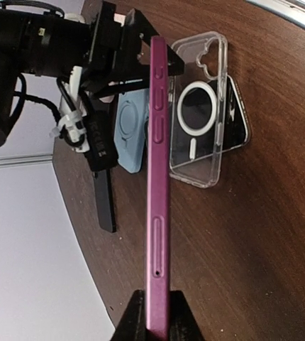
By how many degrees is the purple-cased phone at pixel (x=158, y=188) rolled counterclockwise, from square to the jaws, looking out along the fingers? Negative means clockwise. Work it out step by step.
Ends: upper (x=158, y=36); lower (x=157, y=340)
Axis, lower to upper (right, down, forward): (0.01, -0.95, 0.32)
Fingers: (0.02, -0.38, 0.92)
Result: 0

